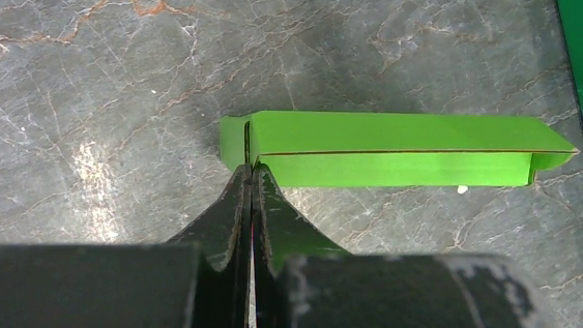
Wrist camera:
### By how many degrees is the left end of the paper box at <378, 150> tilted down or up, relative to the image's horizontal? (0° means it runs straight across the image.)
1° up

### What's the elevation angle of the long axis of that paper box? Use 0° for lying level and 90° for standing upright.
2°

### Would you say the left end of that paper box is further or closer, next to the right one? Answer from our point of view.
Closer

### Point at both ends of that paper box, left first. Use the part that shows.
<219, 146> and <577, 155>

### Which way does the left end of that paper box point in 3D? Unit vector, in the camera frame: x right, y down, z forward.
x=-0.97, y=-0.01, z=-0.23

